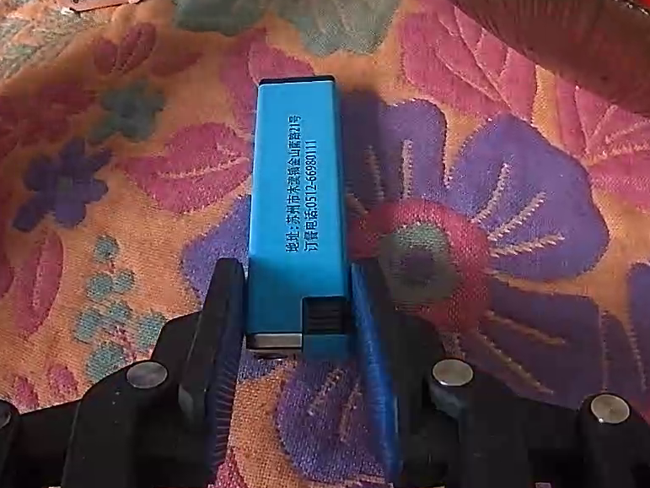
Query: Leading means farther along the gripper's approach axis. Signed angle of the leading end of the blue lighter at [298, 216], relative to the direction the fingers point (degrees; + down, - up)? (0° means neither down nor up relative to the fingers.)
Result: -38
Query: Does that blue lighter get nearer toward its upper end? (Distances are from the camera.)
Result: No.
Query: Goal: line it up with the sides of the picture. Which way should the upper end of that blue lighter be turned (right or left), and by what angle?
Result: Turn it 2° left.
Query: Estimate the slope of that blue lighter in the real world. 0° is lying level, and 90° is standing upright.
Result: 0°.
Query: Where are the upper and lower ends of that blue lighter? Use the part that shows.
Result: [302, 75] and [294, 357]
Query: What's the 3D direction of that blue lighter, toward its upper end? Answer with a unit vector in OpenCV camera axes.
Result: [0.00, -0.90, 0.44]
